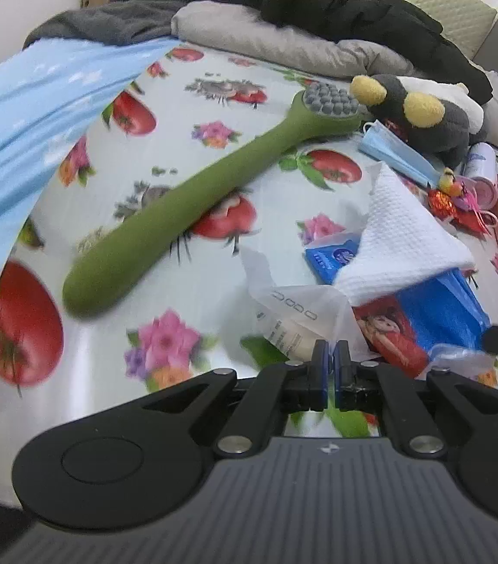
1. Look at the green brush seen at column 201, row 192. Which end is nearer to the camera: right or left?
the left end
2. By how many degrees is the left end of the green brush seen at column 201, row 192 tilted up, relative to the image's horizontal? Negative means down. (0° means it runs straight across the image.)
-38
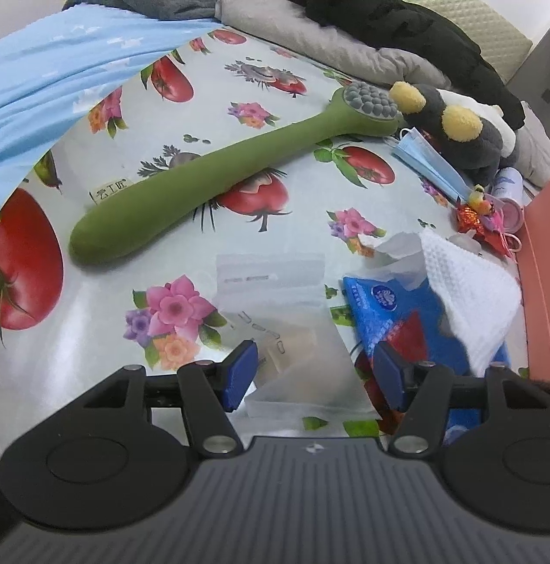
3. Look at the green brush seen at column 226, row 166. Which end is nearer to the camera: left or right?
the left end
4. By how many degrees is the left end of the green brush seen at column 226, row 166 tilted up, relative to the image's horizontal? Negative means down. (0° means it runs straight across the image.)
-27
